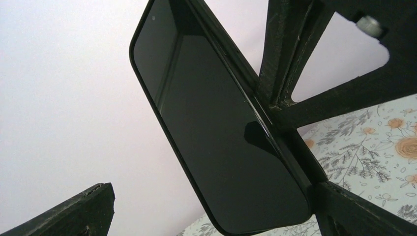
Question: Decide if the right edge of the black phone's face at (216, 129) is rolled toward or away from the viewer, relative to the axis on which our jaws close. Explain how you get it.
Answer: Normal (right, down, forward): (-0.68, 0.22, -0.70)
Line between the fingertips: (1.00, -0.01, -0.03)
Result: toward the viewer

